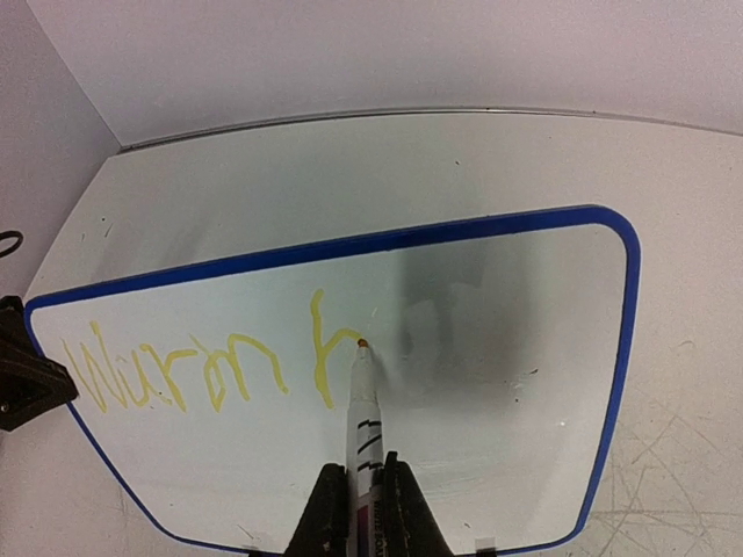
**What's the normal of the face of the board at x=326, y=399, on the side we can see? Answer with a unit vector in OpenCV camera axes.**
(-0.11, 0.38, -0.92)

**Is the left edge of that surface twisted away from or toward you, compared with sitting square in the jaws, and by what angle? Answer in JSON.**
{"direction": "away", "degrees": 7}

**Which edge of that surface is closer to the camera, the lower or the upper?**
the upper edge

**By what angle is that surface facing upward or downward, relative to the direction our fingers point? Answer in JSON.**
{"direction": "up", "degrees": 4}

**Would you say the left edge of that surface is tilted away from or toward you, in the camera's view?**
away

